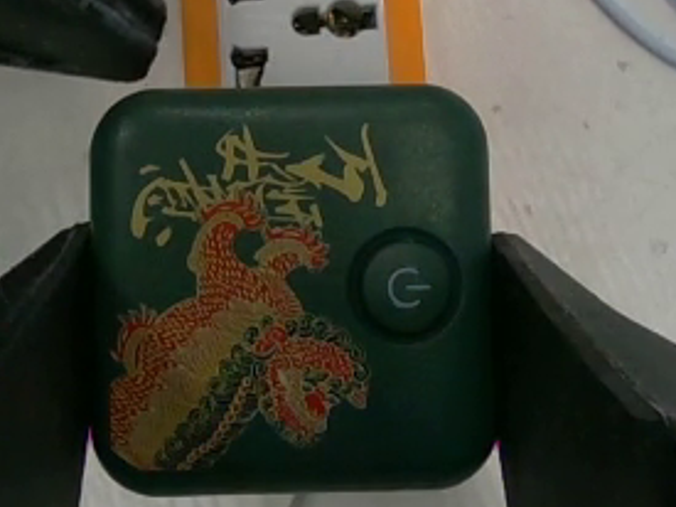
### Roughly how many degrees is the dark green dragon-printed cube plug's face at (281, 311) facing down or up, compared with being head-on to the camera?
4° down

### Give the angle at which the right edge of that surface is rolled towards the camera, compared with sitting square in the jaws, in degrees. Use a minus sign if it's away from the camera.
0

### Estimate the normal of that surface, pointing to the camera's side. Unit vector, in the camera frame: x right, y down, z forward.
x=0.04, y=0.00, z=-1.00

